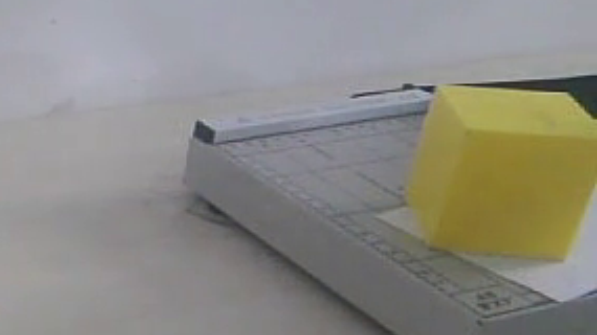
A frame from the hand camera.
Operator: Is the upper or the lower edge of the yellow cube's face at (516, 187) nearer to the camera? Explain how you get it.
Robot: Normal (right, down, forward): x=0.11, y=0.39, z=-0.92
Result: Upper
